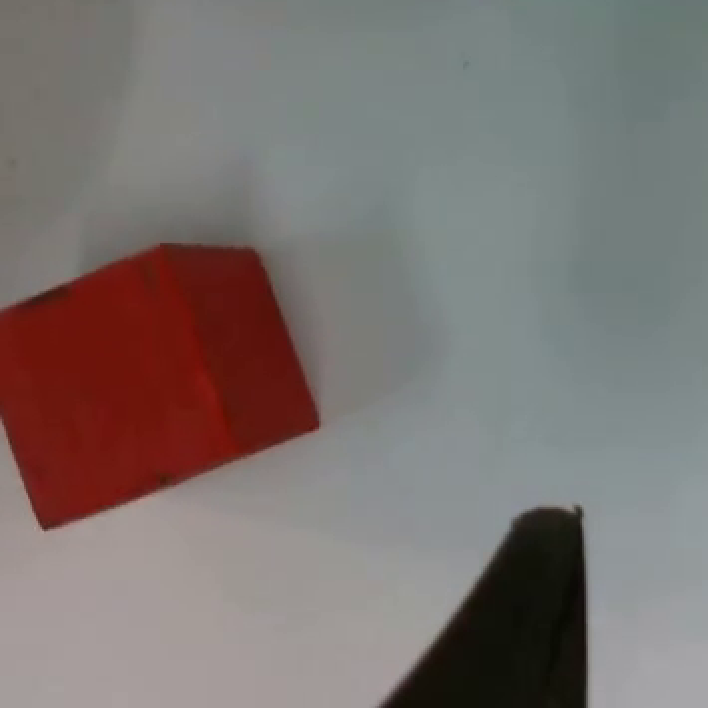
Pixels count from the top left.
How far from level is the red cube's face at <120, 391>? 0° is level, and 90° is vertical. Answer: 1 deg.
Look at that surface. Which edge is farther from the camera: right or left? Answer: Left.
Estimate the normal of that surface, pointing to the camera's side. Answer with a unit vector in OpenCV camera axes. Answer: [-0.33, 0.05, -0.94]
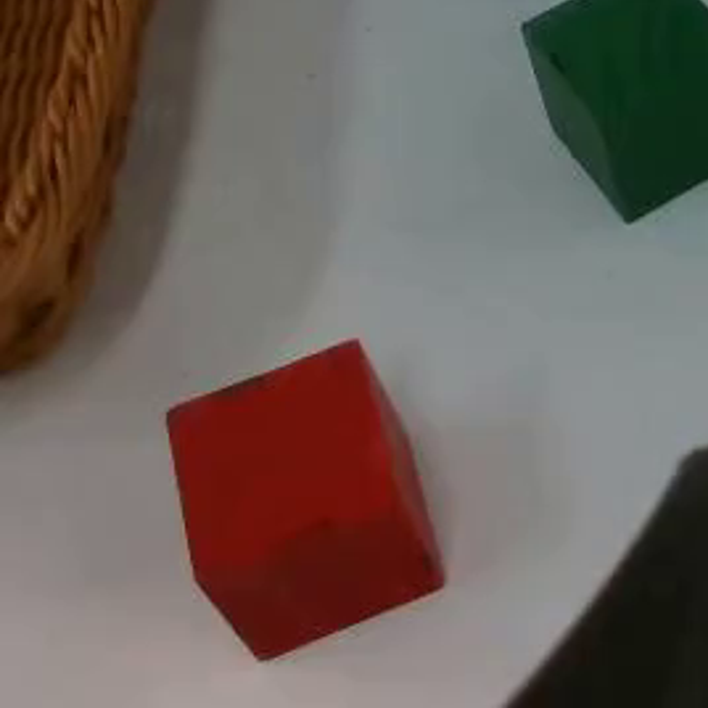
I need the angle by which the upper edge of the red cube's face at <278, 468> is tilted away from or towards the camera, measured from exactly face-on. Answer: Away by 32 deg.
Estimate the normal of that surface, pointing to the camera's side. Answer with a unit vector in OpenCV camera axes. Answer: [-0.26, -0.55, -0.79]
